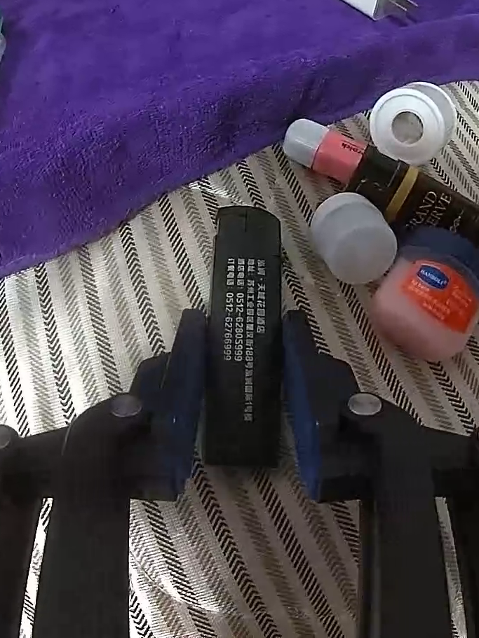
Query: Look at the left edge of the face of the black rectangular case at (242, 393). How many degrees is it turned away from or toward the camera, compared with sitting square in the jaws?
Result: Toward the camera by 4 degrees
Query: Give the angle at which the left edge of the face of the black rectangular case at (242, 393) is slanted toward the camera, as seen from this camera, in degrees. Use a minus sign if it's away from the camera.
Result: 5
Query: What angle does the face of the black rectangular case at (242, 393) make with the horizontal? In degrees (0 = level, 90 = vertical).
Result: 9 degrees
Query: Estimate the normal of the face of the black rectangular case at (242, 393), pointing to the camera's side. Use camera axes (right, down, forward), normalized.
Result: [0.07, -0.18, -0.98]
